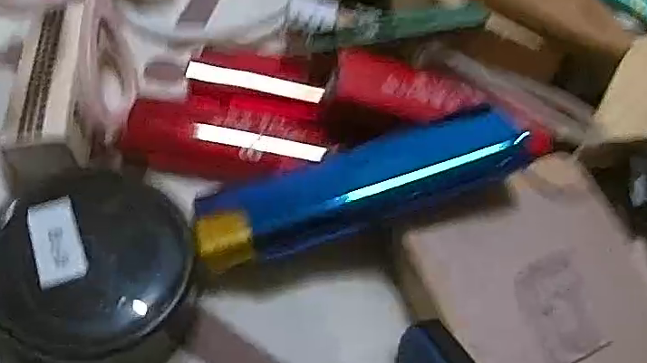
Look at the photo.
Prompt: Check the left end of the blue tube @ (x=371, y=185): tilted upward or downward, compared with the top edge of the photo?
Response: Down

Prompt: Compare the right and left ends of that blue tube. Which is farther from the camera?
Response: Right

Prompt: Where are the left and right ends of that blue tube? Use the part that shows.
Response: (x=196, y=245) and (x=541, y=120)

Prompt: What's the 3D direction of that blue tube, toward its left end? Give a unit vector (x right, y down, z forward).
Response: x=-0.93, y=0.32, z=-0.17

